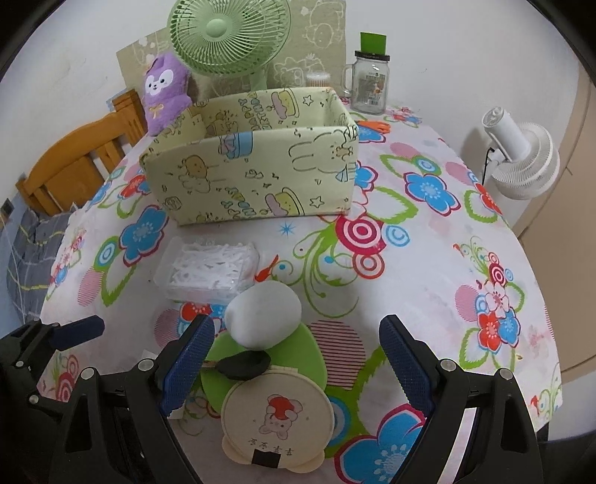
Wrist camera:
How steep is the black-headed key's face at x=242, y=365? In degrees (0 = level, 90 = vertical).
43 degrees
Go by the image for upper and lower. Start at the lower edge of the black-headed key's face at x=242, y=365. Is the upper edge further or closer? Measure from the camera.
further
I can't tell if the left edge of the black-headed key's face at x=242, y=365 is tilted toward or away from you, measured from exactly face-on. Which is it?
away from me
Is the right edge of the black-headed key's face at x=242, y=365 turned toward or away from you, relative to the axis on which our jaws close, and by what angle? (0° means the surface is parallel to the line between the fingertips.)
toward me by 16 degrees
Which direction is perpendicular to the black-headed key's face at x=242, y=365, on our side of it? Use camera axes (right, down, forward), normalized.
[-0.28, -0.94, -0.18]
